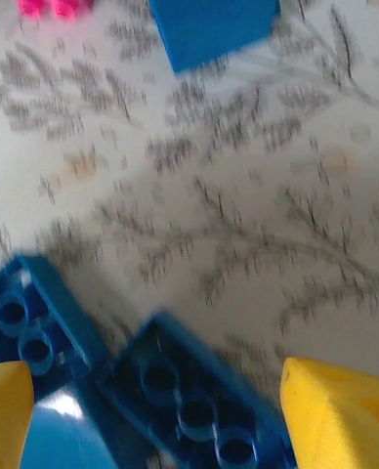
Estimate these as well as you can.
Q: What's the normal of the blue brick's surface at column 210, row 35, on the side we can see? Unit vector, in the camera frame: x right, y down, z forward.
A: [0.30, 0.95, -0.08]
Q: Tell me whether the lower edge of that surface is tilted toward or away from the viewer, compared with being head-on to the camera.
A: away from the viewer
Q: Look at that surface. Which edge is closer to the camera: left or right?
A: the left edge
